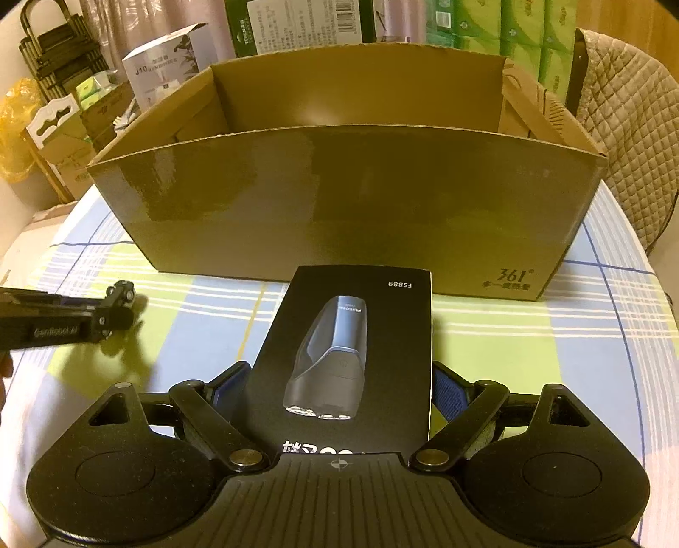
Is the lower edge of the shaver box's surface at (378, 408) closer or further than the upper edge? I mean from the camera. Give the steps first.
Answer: Normal (right, down, forward): (-0.11, -0.72, -0.68)
Result: Closer
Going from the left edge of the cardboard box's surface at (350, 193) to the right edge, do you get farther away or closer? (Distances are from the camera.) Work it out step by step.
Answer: Normal (right, down, forward): (-0.16, 0.79, -0.59)
Result: Closer
